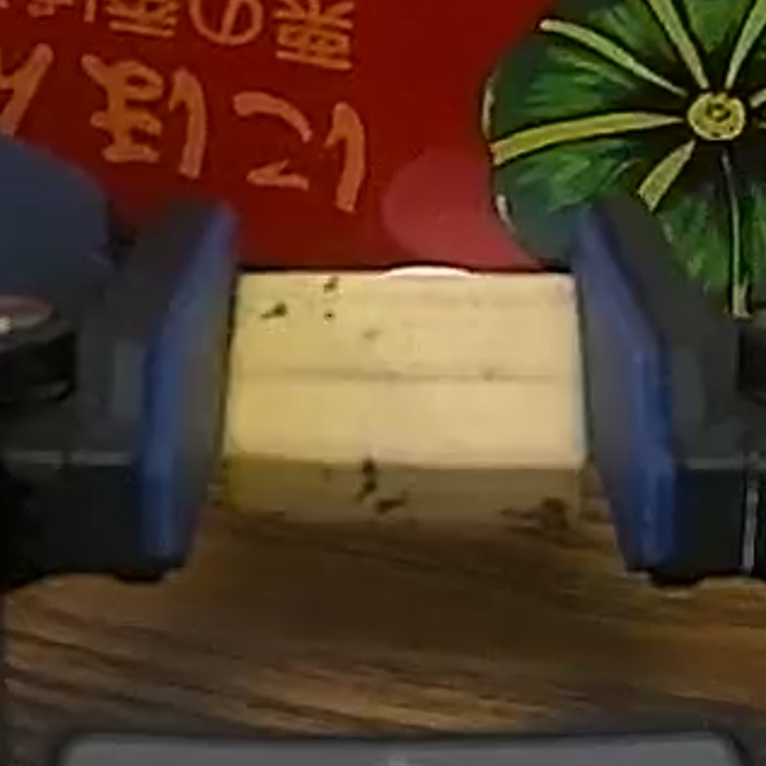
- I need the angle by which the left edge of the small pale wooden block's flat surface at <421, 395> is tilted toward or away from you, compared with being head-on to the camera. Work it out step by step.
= Normal (right, down, forward): (-0.02, -0.57, -0.82)
Result: 0°.
